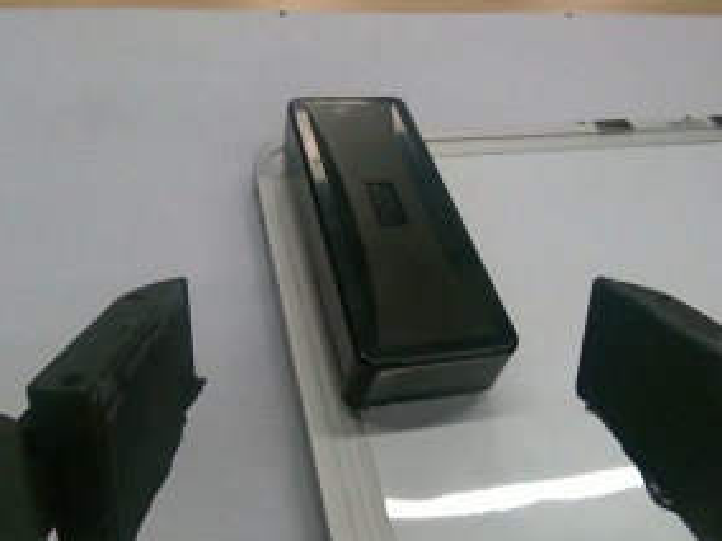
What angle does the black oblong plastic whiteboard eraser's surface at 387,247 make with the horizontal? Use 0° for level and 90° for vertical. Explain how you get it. Normal (right, down, forward): x=0.14, y=-0.64, z=-0.75
Up: x=0.12, y=-0.65, z=-0.75
Result: 2 degrees.
